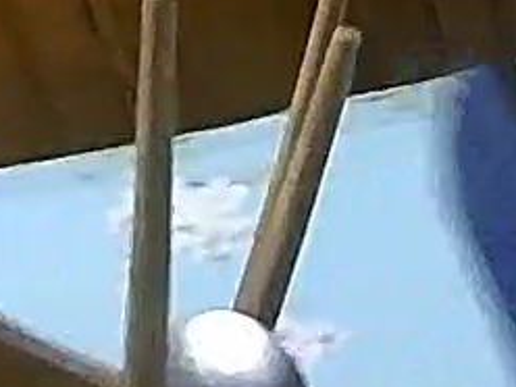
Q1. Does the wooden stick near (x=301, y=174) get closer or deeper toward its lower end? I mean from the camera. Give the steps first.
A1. Ends: lower (x=250, y=321); upper (x=349, y=24)
Axis, upper to lower (right, down, forward): (-0.27, 0.87, 0.41)
Result: Deeper

